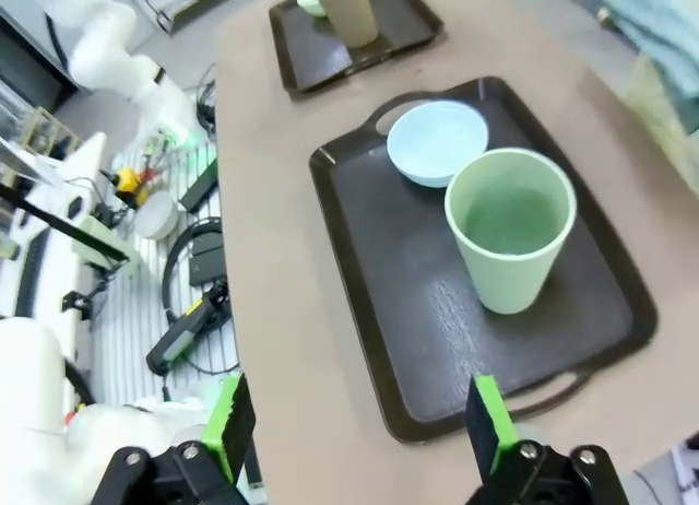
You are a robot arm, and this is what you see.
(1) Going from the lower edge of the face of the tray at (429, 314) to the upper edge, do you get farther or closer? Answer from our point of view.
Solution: farther
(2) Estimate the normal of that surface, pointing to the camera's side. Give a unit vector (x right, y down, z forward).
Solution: x=-0.35, y=-0.40, z=-0.85
